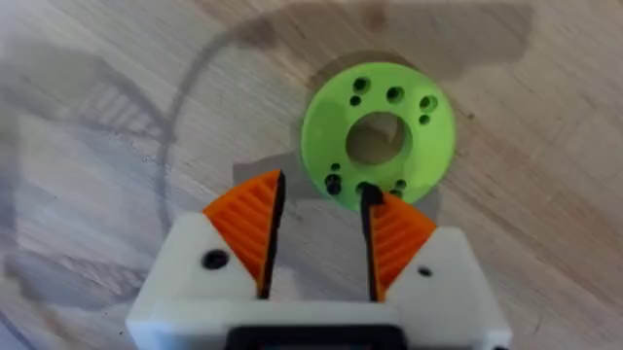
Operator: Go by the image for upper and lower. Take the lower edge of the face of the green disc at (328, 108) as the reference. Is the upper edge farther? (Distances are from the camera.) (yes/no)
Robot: no
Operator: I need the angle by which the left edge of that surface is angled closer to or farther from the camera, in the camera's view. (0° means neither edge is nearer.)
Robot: 2 deg closer
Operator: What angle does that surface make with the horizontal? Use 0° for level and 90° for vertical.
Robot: 0 deg
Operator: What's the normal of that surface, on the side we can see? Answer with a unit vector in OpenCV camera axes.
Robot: (-0.01, 0.34, -0.94)
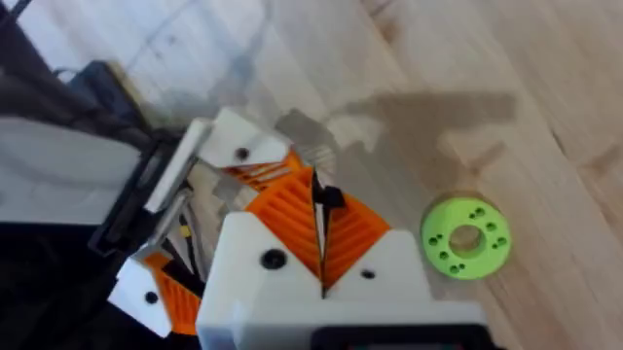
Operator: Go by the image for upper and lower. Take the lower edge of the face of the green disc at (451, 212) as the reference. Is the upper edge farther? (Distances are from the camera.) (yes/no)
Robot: no
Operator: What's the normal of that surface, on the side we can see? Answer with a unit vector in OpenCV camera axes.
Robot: (-0.20, 0.17, -0.96)
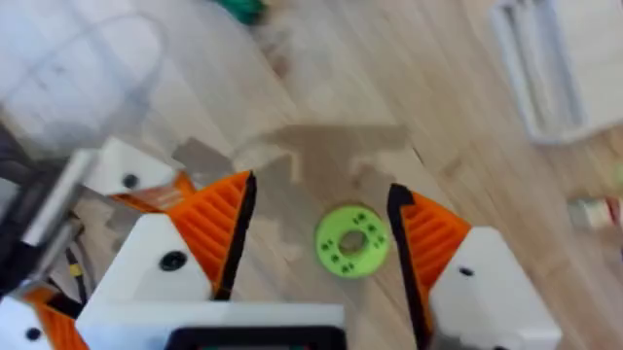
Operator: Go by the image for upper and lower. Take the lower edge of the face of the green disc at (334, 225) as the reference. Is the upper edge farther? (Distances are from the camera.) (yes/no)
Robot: no
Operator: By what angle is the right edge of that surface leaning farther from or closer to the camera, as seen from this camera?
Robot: 7 deg farther
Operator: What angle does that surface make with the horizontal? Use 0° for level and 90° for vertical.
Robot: 1 deg
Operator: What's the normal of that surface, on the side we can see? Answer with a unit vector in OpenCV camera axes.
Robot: (0.05, 0.11, -0.99)
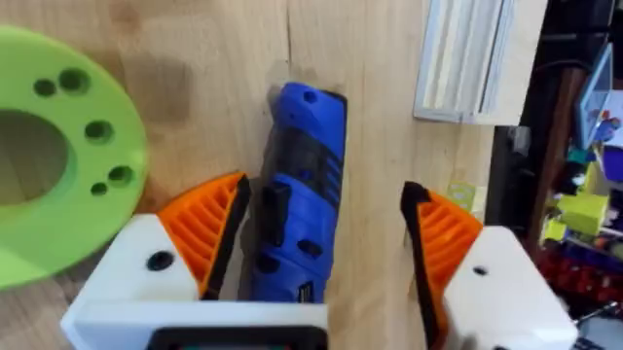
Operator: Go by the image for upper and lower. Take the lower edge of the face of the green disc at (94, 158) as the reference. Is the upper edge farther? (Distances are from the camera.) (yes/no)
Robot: no
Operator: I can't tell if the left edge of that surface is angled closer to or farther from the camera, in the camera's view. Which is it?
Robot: closer
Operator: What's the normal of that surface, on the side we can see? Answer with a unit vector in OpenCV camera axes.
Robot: (0.65, 0.23, -0.73)
